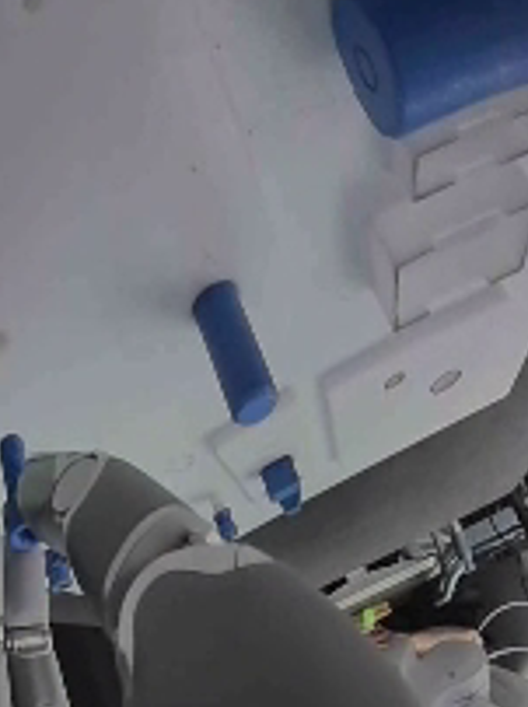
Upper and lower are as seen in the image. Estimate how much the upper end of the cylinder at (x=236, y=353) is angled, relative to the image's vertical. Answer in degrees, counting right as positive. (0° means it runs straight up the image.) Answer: -22
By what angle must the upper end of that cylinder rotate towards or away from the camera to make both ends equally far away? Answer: Turn it towards the camera by 31°.
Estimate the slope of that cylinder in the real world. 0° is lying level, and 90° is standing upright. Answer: 89°.
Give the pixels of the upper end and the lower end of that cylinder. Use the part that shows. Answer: (x=208, y=288) and (x=261, y=419)
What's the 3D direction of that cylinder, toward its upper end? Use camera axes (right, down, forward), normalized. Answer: [-0.40, -0.78, 0.48]
